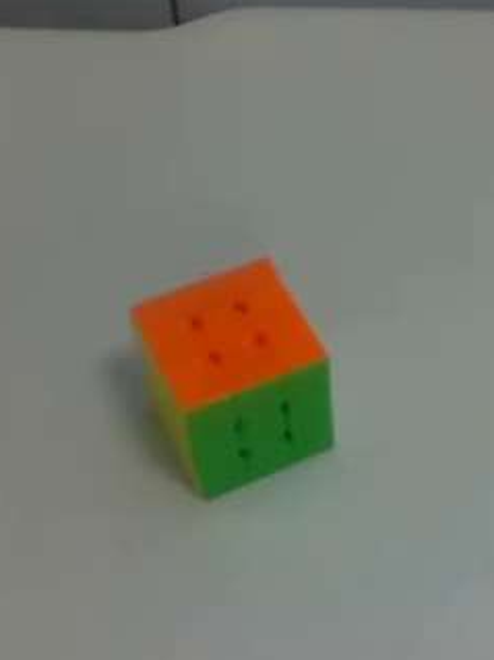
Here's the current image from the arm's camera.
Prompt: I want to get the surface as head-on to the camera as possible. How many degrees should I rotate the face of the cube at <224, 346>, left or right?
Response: turn it right by 7°

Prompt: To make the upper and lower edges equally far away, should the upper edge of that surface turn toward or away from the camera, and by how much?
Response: turn it toward the camera by 43°

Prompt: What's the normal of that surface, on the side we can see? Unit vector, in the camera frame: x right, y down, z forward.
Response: x=-0.07, y=-0.69, z=-0.72

